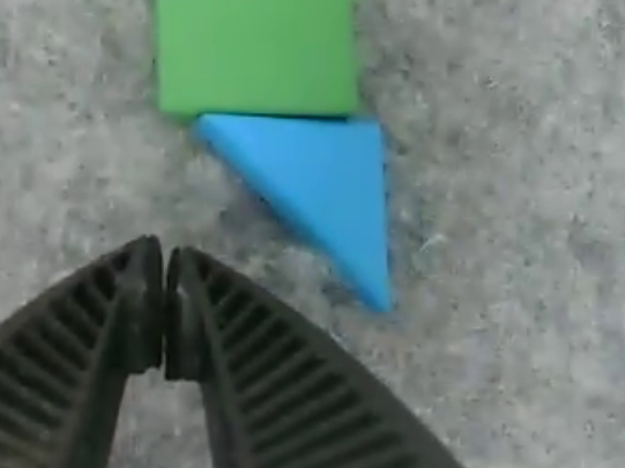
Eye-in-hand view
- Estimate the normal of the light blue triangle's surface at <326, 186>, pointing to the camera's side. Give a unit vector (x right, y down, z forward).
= x=0.35, y=-0.04, z=-0.93
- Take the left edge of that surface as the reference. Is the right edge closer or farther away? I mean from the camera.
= Farther away
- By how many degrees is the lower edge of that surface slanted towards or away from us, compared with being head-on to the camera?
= Towards us by 5°
